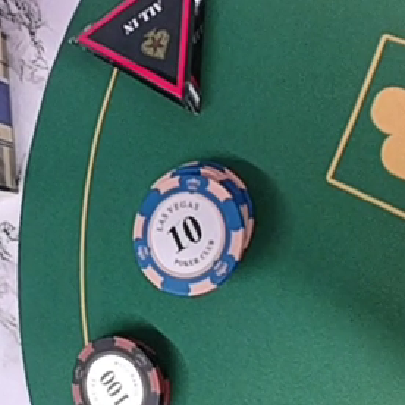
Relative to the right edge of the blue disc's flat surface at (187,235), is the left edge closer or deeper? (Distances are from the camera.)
deeper
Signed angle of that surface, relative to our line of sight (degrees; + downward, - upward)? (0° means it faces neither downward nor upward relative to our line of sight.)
-5
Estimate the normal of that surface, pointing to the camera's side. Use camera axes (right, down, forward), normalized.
x=-0.40, y=-0.13, z=-0.91
